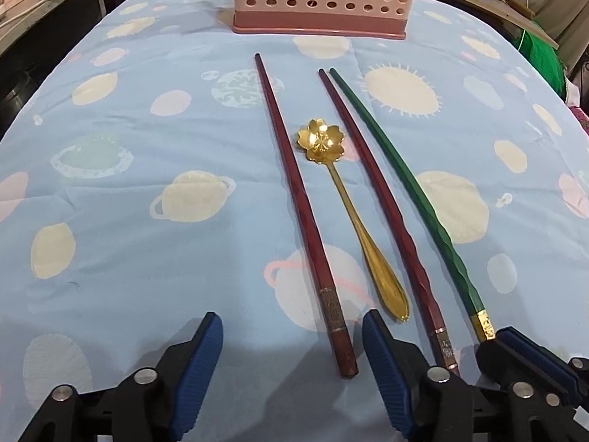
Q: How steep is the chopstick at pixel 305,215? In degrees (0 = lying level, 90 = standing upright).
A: 0 degrees
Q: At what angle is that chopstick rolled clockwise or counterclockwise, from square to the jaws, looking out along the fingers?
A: CCW by 17 degrees
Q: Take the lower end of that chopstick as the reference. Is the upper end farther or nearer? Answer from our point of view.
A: Farther
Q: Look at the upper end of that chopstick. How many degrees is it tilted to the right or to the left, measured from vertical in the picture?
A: Left by 16 degrees
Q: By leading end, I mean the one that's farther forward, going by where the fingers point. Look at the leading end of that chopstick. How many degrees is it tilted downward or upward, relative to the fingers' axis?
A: Up by 48 degrees
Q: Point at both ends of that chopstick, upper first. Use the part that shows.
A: 256,53 and 350,377
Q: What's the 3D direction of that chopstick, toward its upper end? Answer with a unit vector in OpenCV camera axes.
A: (-0.23, -0.85, 0.48)
